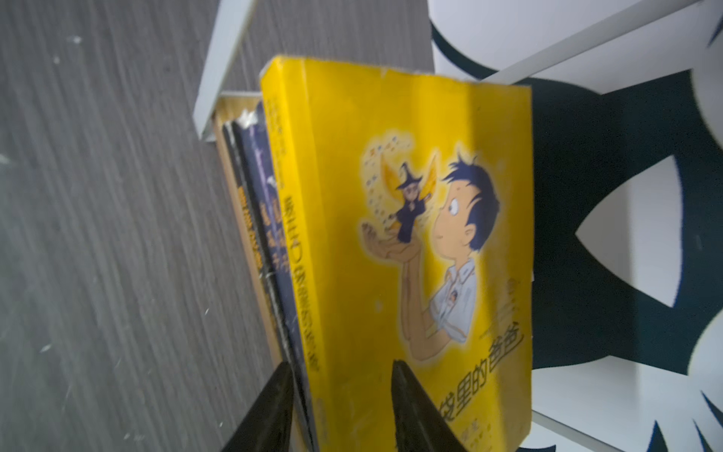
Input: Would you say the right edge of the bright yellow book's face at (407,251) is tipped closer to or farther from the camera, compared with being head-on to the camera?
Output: Farther.
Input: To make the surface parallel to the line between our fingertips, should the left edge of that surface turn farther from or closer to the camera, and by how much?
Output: Turn it 30° farther from the camera.
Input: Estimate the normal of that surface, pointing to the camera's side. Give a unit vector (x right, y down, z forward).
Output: x=0.56, y=0.06, z=-0.83
